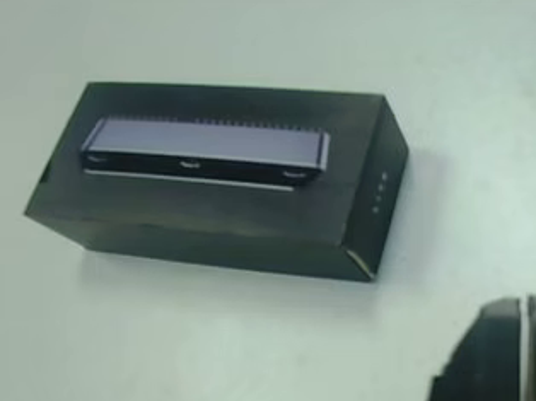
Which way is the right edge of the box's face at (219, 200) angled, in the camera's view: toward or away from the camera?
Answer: Toward
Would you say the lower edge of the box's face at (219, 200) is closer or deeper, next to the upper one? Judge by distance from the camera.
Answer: Closer
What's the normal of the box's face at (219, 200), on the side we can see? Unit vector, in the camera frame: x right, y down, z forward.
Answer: x=-0.49, y=-0.46, z=-0.74
